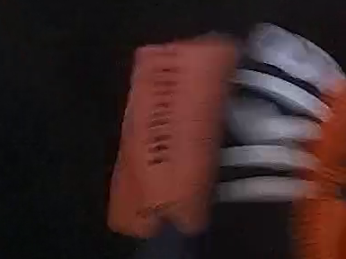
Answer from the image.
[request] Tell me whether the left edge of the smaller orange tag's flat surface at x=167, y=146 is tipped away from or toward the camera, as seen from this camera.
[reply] Toward
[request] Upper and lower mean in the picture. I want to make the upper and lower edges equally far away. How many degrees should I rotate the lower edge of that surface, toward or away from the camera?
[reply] Turn it away from the camera by 28 degrees
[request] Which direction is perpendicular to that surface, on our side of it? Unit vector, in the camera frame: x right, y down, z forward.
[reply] x=0.19, y=-0.48, z=-0.86
